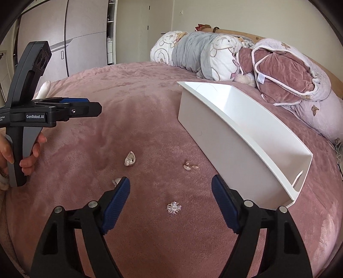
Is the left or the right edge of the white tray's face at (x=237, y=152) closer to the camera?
right
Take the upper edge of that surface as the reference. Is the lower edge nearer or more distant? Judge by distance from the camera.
more distant
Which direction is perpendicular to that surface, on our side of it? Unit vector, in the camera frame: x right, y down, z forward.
x=-0.92, y=0.25, z=-0.30
